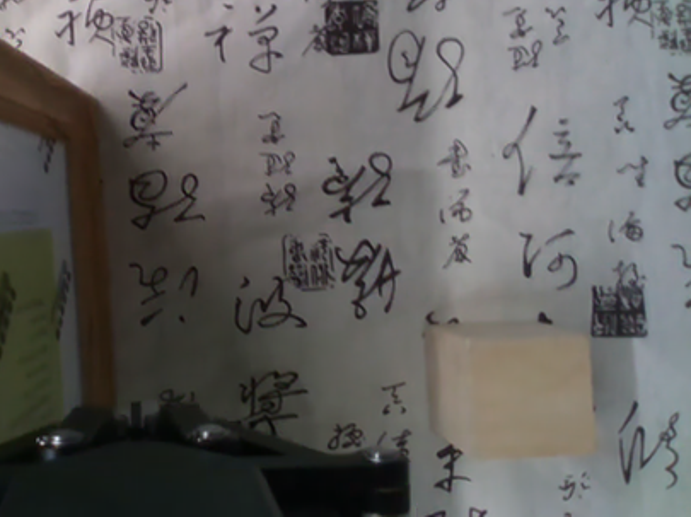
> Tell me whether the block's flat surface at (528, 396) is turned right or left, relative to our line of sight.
right
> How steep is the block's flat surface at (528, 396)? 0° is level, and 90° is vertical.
2°
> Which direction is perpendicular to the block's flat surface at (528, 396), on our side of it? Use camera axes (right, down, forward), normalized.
x=0.23, y=0.05, z=-0.97
